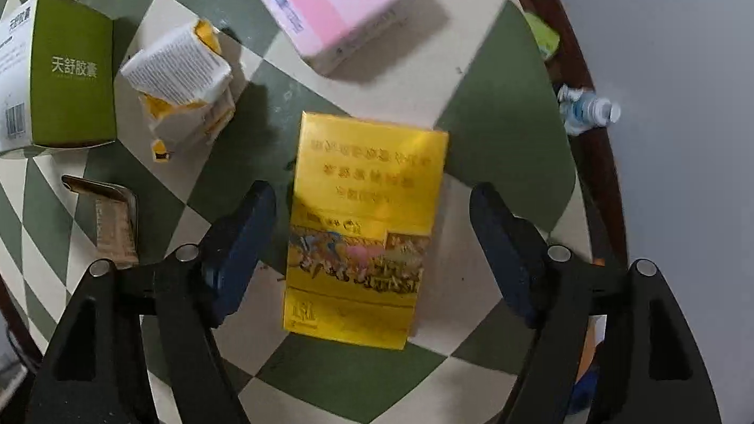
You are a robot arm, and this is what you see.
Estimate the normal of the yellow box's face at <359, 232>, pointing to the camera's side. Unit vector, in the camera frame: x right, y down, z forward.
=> x=-0.04, y=0.27, z=-0.96
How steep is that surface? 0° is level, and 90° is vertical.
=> 2°
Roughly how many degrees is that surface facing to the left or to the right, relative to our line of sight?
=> left by 6°
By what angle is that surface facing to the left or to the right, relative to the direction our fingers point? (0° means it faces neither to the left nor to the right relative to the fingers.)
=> left by 4°
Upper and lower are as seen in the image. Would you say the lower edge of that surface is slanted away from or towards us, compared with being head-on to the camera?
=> away
